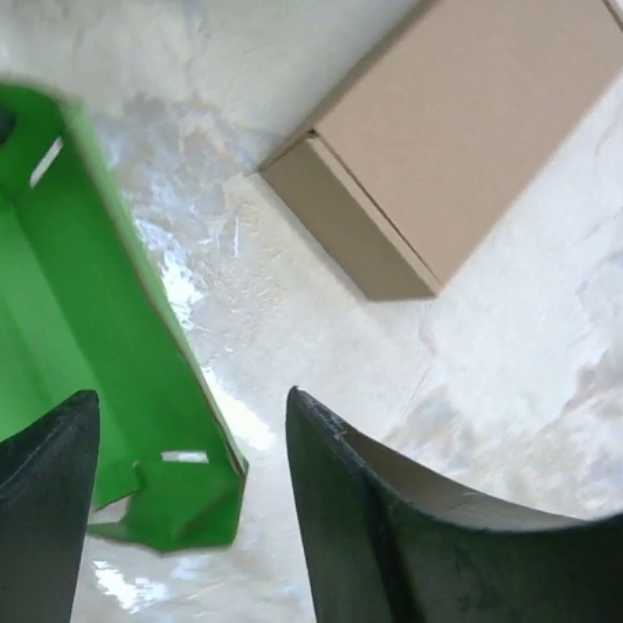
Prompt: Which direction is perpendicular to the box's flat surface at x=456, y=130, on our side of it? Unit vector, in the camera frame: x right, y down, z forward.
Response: (0.48, -0.03, -0.88)

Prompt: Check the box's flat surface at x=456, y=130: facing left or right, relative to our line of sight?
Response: Right

